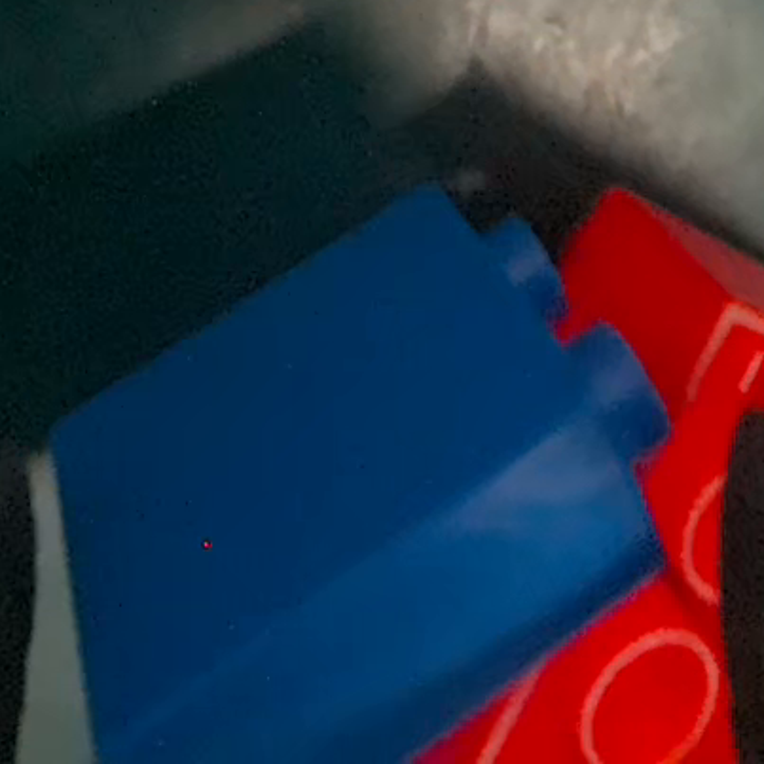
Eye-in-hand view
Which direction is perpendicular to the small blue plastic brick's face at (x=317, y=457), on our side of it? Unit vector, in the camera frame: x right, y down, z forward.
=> (-0.37, -0.55, -0.75)
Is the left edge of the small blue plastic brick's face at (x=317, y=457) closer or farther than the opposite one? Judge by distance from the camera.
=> Farther.
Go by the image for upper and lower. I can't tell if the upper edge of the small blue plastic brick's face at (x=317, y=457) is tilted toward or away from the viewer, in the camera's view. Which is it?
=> Away.
